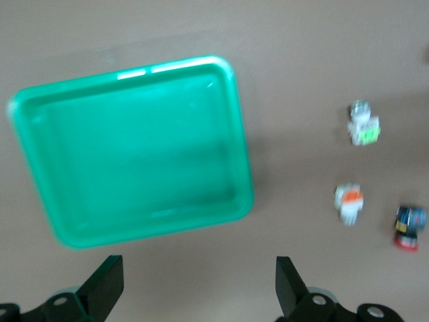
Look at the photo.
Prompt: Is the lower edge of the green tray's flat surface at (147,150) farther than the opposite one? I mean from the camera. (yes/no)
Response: Yes

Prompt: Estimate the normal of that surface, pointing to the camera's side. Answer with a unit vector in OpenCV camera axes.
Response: (0.05, 0.27, -0.96)

